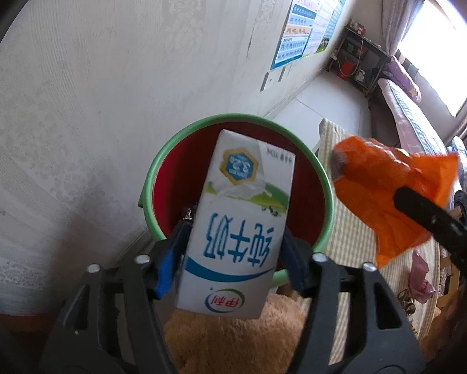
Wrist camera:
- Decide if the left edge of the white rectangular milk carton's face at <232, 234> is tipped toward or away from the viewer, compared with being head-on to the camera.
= toward
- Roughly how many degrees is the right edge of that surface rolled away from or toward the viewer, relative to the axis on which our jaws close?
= away by 10 deg
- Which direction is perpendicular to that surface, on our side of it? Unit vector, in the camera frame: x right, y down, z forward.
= (0.20, -0.22, -0.95)
